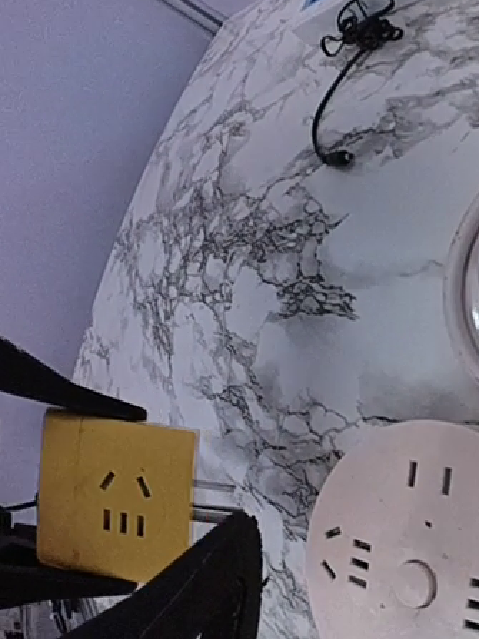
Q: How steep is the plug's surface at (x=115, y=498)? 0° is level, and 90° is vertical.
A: 63°
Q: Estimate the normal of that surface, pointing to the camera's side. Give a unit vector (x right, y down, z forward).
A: [0.07, -0.20, -0.98]
